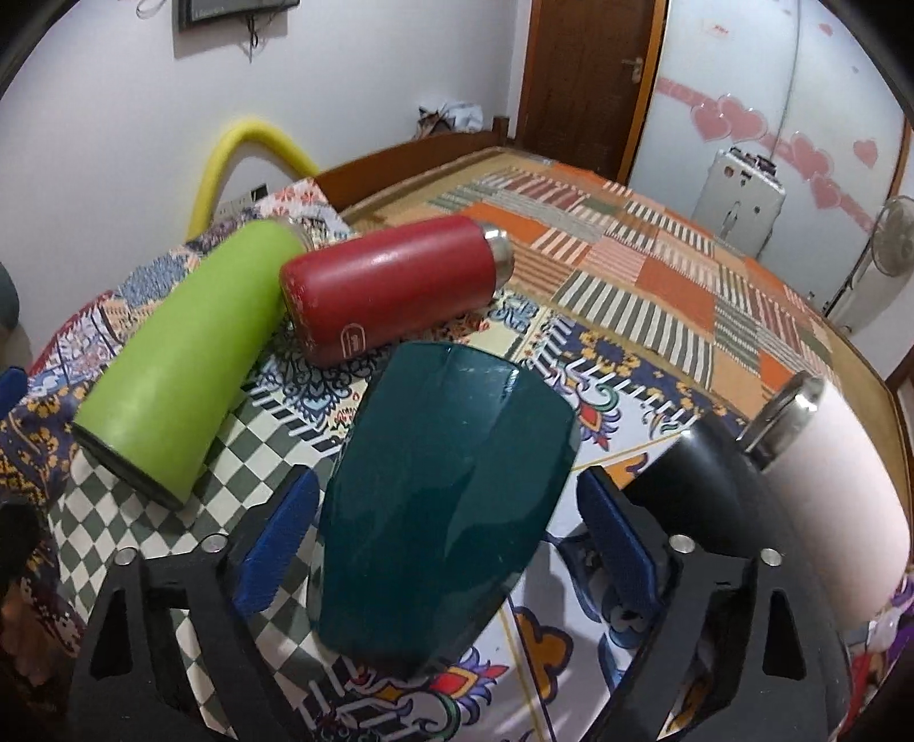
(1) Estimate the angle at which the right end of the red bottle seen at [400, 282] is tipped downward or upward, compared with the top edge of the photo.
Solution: 20 degrees upward
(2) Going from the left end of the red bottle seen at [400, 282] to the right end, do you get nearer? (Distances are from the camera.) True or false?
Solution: false
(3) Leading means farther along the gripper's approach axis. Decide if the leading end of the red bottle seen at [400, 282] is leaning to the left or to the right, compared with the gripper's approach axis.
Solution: to the right
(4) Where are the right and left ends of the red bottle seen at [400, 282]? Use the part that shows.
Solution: [511, 246] and [292, 325]
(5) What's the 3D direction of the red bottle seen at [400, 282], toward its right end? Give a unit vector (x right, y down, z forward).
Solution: (0.83, -0.41, 0.38)
